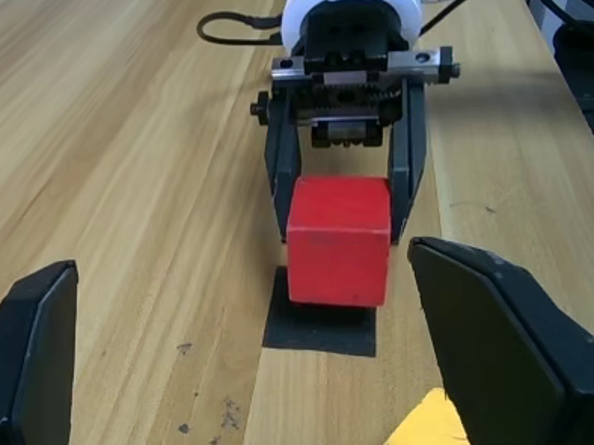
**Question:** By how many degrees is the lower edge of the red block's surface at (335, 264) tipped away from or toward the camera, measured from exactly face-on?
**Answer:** 36 deg away

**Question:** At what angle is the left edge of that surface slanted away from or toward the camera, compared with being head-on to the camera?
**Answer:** 2 deg away

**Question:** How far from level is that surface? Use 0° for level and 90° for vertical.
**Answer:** 84 deg

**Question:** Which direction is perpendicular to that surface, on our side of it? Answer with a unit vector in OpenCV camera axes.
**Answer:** [-0.08, 0.53, -0.84]

